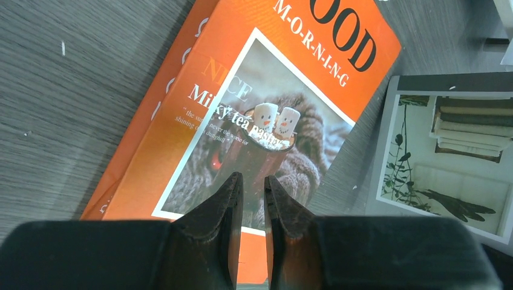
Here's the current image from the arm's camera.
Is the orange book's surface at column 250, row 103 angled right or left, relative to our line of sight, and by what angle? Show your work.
Normal (right, down, forward): (0.58, 0.35, -0.74)
Result: right by 35 deg
